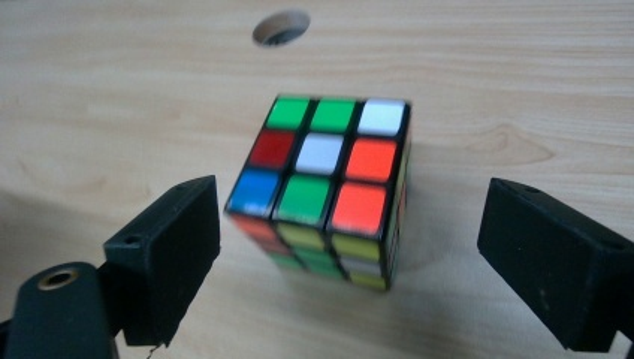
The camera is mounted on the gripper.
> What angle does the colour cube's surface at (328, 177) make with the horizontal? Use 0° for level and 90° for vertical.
2°
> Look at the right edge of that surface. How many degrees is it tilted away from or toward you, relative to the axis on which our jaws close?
toward by 13°
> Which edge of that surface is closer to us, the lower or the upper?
lower
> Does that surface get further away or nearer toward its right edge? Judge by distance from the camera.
nearer
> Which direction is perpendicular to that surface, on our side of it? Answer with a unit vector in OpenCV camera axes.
x=-0.21, y=-0.51, z=-0.83
